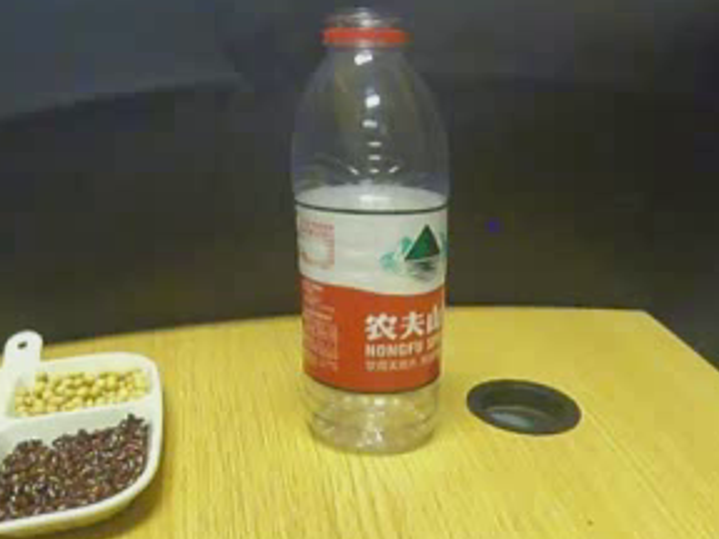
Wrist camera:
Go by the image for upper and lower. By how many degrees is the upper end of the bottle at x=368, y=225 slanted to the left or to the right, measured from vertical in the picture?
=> Left by 3 degrees
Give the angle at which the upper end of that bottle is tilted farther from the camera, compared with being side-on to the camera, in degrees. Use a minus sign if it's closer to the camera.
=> -6
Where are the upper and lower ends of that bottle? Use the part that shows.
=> x=350, y=8 and x=373, y=451
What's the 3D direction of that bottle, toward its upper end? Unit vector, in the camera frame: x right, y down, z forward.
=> [-0.02, -0.99, -0.16]
